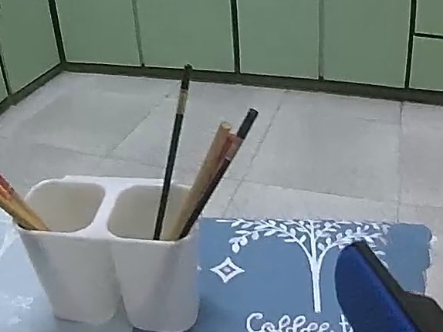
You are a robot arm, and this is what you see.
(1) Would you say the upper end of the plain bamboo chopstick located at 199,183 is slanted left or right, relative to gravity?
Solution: Right.
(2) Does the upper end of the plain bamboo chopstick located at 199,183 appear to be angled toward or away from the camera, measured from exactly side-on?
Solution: Toward.
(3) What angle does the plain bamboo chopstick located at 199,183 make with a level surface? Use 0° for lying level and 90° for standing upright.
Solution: 65 degrees.
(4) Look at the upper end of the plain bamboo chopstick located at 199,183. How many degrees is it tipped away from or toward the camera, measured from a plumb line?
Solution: Toward by 13 degrees.
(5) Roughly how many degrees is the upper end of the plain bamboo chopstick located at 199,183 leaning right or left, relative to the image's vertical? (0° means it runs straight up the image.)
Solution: Right by 28 degrees.
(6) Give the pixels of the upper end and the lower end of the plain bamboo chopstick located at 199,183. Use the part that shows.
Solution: 229,124 and 167,240
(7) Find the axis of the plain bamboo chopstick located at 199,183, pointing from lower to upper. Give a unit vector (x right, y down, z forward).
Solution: x=0.36, y=-0.66, z=-0.66
